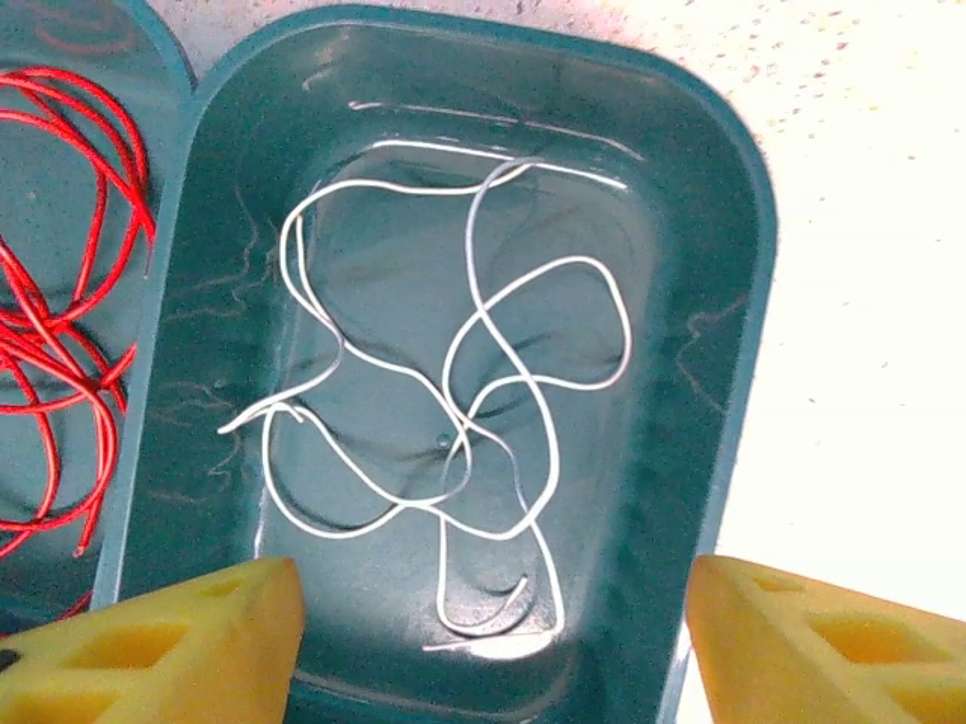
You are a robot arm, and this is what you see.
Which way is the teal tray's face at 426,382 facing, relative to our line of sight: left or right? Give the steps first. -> Normal (right, down, forward): [-0.08, 0.05, -1.00]
Result: Left.
